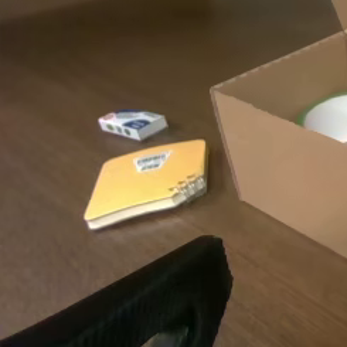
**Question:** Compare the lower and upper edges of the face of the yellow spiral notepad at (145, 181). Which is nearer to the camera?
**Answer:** the lower edge

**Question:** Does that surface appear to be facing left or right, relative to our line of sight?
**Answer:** left

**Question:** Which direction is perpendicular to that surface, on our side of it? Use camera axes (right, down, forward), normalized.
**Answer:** (-0.31, -0.79, -0.54)

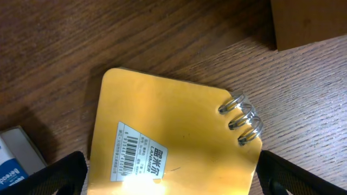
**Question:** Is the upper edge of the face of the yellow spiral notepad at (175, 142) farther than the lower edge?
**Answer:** no

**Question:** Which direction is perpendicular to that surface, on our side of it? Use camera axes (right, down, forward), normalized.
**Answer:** (-0.06, 0.08, -1.00)

